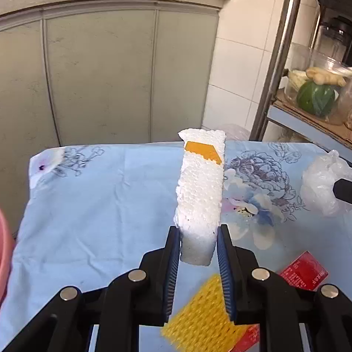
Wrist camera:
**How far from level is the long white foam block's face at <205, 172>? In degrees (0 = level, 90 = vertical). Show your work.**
Normal (right, down, forward): x=0.07, y=-0.61, z=-0.79
Up: x=0.07, y=-0.75, z=-0.65
Result: 11 deg

